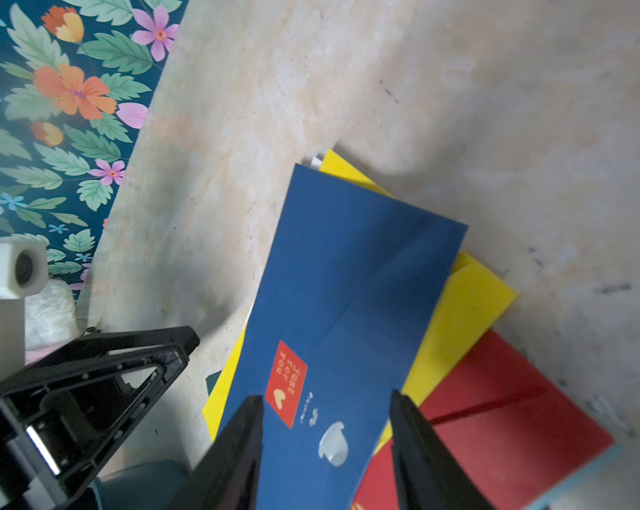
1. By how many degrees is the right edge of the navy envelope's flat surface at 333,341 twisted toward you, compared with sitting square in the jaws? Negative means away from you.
41
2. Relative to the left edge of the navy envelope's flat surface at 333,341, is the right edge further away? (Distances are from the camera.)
No
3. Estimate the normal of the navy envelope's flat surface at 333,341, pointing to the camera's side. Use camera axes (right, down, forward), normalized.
[-0.65, -0.06, -0.76]
